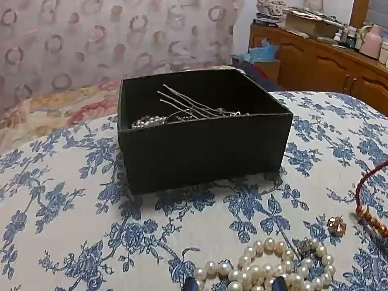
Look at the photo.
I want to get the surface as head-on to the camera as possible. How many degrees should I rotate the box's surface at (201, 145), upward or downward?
turn it up by 33 degrees

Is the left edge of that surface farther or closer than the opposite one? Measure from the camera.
closer

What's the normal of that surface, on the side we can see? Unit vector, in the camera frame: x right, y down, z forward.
x=0.23, y=0.53, z=-0.82

